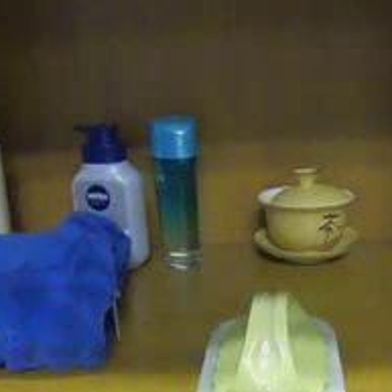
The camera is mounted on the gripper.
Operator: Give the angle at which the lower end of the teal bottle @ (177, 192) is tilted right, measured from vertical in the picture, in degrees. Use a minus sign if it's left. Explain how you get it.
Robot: Ends: lower (183, 269); upper (171, 116)
Result: 4
